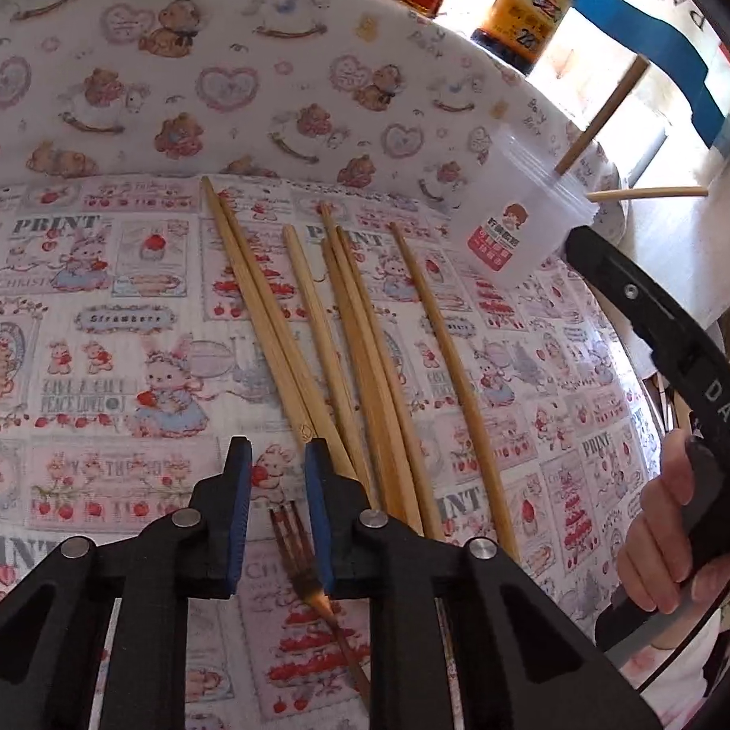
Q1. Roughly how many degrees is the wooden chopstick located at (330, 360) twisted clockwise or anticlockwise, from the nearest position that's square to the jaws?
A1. 14° anticlockwise

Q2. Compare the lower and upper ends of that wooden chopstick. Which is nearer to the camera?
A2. lower

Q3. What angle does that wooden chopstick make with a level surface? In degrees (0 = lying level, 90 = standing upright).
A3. 0°

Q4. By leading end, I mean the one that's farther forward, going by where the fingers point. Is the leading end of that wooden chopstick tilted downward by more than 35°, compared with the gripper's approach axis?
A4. no

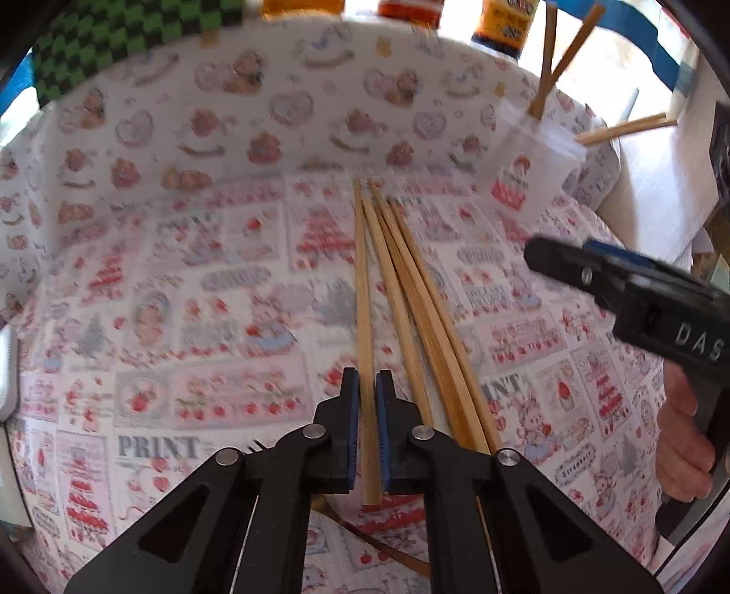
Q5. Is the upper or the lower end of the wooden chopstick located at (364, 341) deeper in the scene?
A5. upper

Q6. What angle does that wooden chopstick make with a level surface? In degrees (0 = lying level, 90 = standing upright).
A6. 3°

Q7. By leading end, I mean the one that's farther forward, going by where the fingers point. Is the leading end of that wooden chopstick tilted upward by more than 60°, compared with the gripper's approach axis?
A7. no

